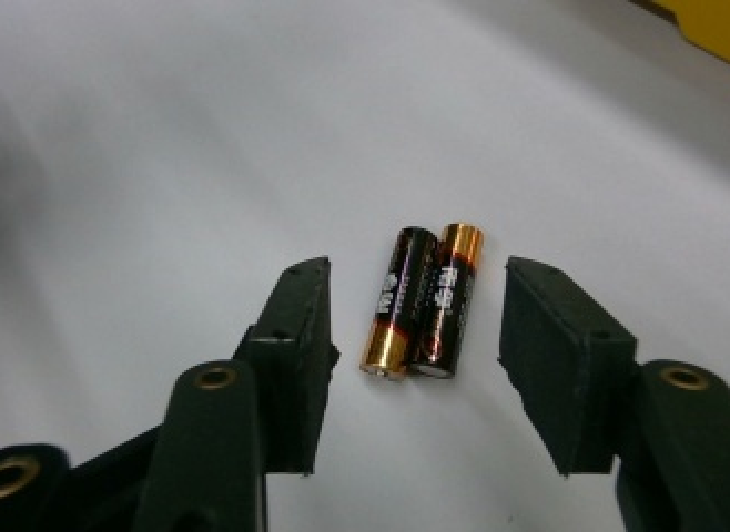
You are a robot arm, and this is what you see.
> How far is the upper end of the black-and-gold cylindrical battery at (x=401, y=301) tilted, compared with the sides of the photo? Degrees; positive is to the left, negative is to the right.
-15
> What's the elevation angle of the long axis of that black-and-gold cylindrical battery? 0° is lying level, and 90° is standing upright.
3°.
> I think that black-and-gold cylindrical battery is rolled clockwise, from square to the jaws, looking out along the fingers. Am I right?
Yes.
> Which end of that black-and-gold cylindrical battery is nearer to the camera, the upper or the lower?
Lower.
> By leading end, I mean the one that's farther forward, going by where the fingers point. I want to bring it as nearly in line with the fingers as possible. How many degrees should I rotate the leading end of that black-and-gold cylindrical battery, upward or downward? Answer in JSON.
{"turn": "down", "degrees": 49}
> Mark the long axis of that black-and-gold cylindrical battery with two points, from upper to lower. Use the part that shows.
(x=421, y=228) and (x=381, y=375)
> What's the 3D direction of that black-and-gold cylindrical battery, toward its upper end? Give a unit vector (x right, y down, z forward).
x=0.28, y=-0.89, z=0.37
